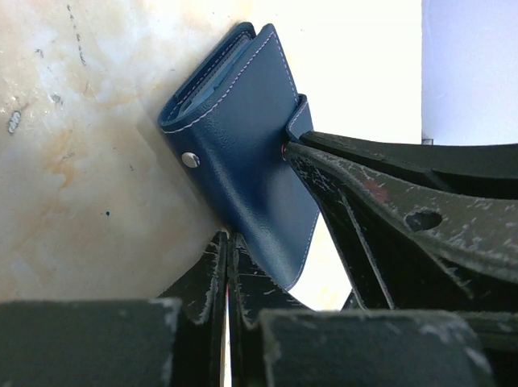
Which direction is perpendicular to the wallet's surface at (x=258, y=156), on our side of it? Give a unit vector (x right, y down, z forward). x=0.83, y=0.06, z=-0.55
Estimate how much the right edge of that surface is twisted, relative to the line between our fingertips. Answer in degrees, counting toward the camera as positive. -51
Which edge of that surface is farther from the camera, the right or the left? Right
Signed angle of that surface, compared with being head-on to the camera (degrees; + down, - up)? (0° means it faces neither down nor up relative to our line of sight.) 0
